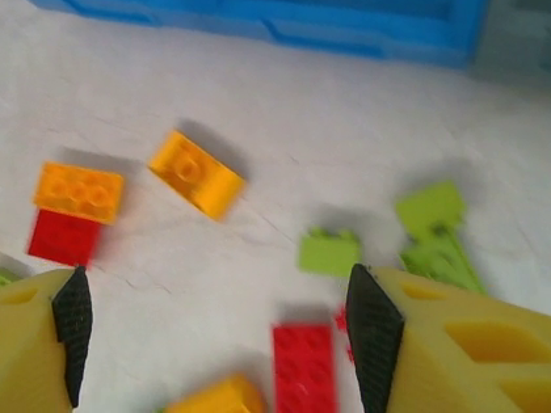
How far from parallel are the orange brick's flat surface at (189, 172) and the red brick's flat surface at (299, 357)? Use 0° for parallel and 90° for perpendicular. 6°
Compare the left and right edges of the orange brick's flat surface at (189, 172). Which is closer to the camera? right
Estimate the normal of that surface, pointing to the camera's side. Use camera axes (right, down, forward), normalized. x=-0.27, y=-0.10, z=-0.96
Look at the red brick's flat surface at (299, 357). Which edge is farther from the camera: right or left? left
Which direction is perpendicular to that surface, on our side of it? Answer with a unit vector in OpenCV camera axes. x=-0.18, y=-0.12, z=-0.98
